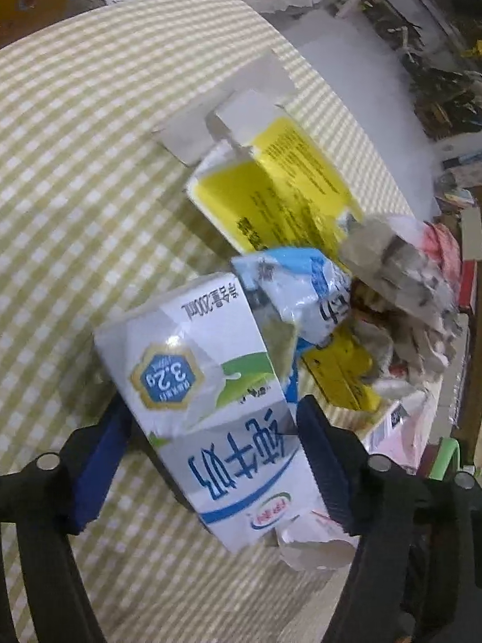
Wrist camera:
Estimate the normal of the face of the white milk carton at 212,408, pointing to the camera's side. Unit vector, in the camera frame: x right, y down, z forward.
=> (0.36, 0.11, -0.92)
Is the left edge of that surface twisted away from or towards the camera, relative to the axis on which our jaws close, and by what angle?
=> Towards the camera by 16 deg.
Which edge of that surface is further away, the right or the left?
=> The right edge.
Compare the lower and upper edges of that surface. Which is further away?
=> The lower edge.
